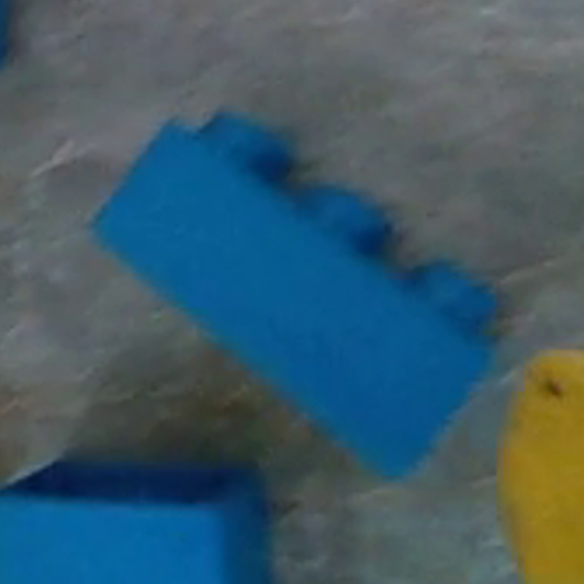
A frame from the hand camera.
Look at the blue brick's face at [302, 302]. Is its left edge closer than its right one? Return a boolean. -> false
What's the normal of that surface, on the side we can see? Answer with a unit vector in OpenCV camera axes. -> (-0.16, 0.03, -0.99)
